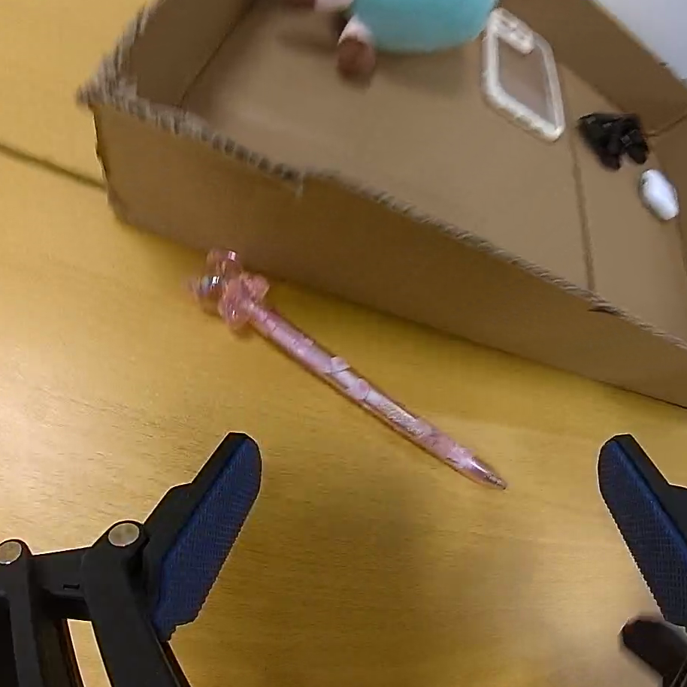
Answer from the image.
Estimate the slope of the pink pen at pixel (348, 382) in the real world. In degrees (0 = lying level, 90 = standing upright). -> 0°
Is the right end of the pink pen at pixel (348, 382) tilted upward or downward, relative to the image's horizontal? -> Downward
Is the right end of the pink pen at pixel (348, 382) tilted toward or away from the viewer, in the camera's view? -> Away from the viewer
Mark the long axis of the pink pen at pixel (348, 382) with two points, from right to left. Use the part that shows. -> (506, 487) and (198, 267)
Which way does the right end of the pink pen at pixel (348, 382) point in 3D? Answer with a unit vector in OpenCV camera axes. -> [0.80, 0.59, 0.15]
